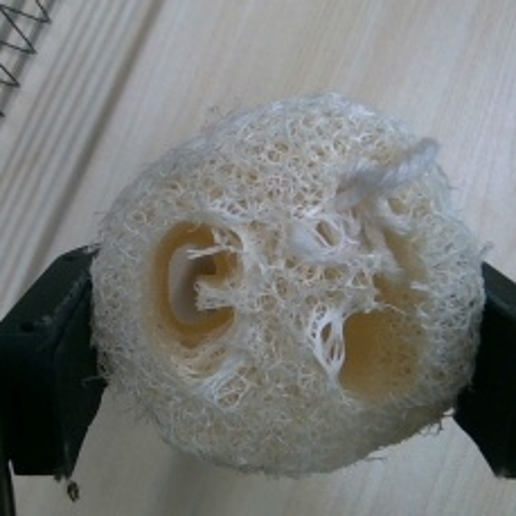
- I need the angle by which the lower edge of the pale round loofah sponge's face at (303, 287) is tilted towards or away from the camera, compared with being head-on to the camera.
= away by 4 degrees
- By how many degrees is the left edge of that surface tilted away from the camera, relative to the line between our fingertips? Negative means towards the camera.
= 1
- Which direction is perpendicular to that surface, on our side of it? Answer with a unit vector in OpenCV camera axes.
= (0.06, 0.02, -1.00)
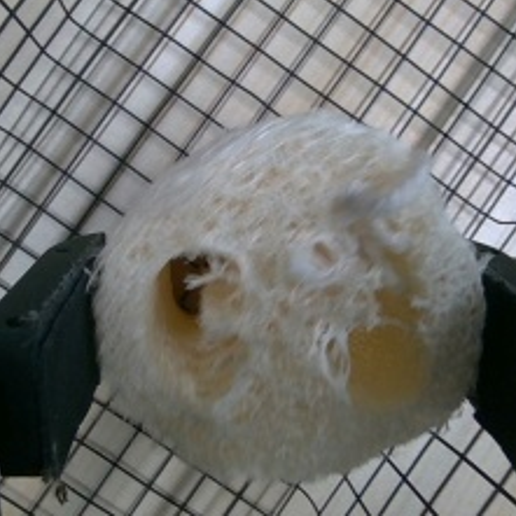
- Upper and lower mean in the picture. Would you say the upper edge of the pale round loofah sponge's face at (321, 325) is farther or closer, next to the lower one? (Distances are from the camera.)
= closer
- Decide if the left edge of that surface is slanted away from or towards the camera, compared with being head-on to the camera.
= towards
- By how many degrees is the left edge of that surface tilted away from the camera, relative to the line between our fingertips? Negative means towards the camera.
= -2
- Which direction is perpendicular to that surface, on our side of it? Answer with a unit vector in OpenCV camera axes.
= (0.09, 0.19, -0.98)
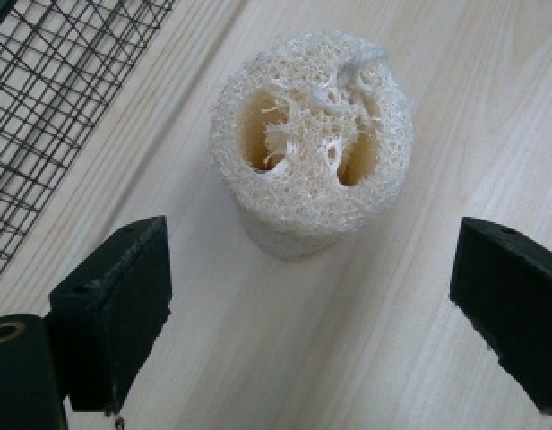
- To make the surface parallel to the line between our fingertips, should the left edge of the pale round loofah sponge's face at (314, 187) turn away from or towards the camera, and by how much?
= turn it towards the camera by 8 degrees
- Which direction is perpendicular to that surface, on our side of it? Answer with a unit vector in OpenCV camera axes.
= (-0.15, -0.04, -0.99)
